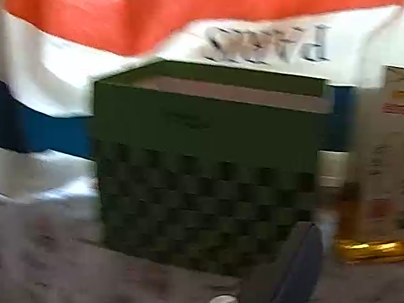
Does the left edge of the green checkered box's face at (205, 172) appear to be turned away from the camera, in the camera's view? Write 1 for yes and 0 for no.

1

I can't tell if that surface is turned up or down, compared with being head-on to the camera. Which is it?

down

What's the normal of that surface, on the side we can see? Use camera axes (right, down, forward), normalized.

(-0.31, 0.33, -0.89)

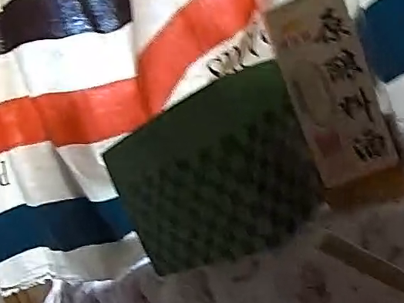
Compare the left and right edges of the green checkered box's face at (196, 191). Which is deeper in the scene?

left

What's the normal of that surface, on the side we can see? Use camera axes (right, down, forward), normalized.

(-0.64, 0.34, -0.69)

